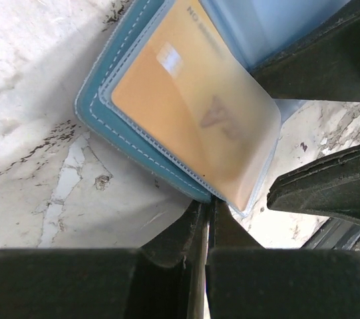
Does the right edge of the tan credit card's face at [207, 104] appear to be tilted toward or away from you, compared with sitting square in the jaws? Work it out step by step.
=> Normal (right, down, forward): x=0.64, y=0.11, z=-0.76
Line between the fingertips: x=0.99, y=0.00, z=-0.14
Result: away
